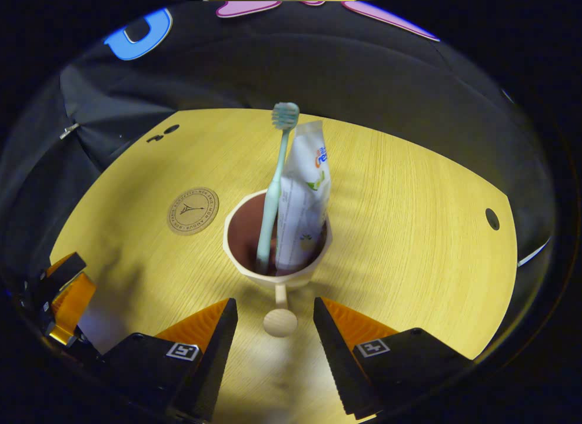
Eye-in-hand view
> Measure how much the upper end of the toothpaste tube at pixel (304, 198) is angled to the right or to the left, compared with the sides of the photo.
7 degrees right
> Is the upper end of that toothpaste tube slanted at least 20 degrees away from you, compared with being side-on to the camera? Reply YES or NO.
NO
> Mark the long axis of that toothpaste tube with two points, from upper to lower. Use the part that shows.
(311, 120) and (291, 277)
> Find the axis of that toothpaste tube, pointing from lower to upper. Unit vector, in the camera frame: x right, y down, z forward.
(0.07, -0.85, -0.53)
